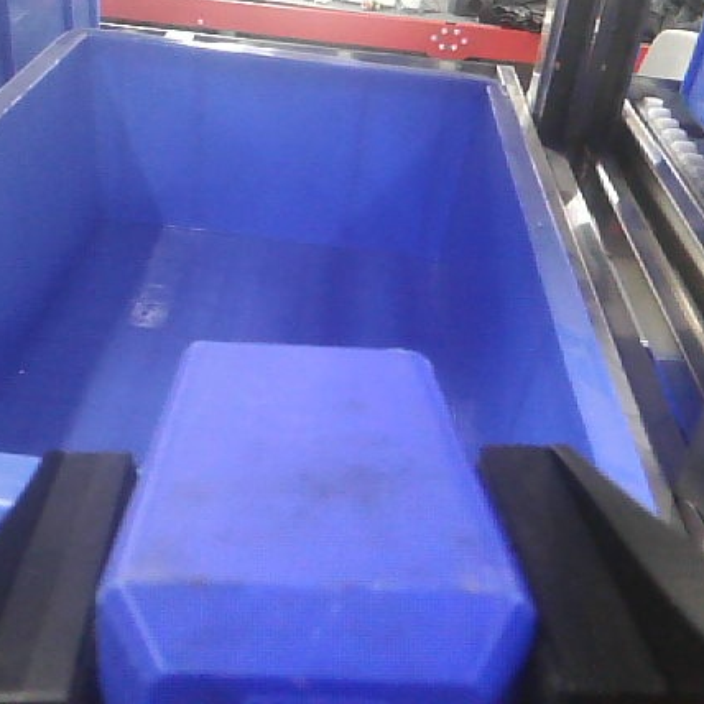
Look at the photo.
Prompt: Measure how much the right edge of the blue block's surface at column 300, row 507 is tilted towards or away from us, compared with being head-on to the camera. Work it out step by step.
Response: Normal (right, down, forward): (0.07, -0.89, -0.45)
Result: 4° away.

